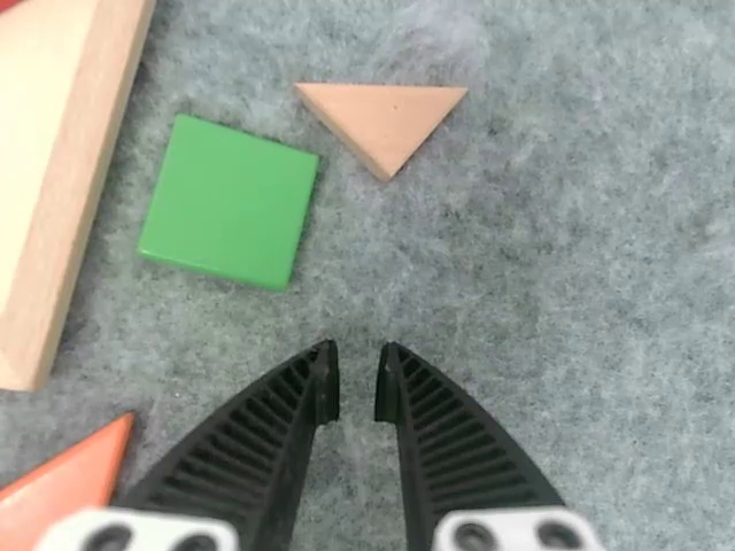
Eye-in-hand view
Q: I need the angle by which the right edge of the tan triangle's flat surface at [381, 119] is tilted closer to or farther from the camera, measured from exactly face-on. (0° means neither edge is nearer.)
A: 16° farther from the camera
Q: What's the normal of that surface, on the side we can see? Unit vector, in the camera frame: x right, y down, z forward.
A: [0.23, -0.07, -0.97]
